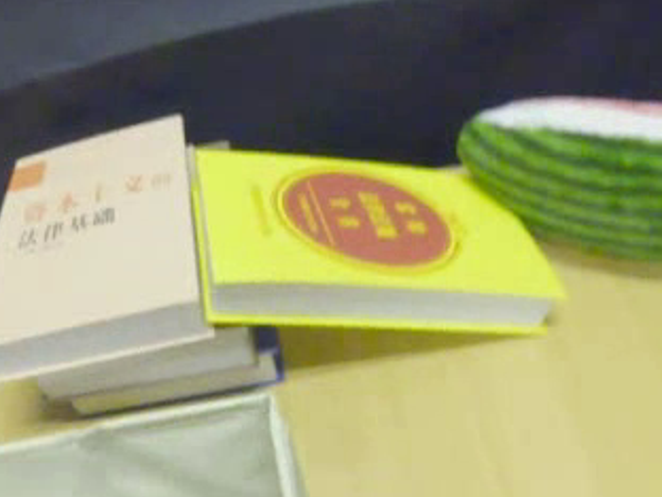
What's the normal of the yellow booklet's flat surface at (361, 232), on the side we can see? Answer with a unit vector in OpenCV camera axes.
[0.24, -0.79, -0.57]
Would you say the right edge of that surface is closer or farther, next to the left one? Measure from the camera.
Farther
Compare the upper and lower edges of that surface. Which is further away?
Upper
